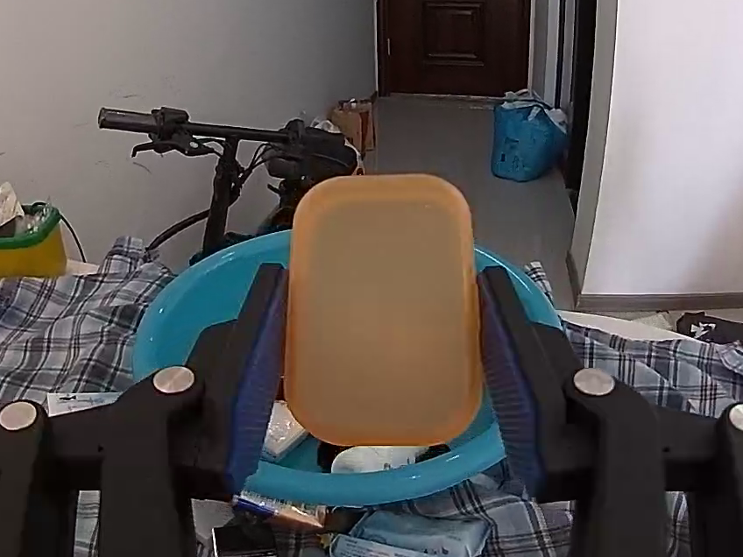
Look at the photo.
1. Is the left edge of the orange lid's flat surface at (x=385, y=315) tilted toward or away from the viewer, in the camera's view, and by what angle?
3° away
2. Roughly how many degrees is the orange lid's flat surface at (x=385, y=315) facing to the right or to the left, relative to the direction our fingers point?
5° left
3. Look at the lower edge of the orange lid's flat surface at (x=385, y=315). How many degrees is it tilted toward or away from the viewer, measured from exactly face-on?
7° toward
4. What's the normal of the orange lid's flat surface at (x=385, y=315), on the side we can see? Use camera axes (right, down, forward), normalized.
[-0.07, -0.20, -0.98]
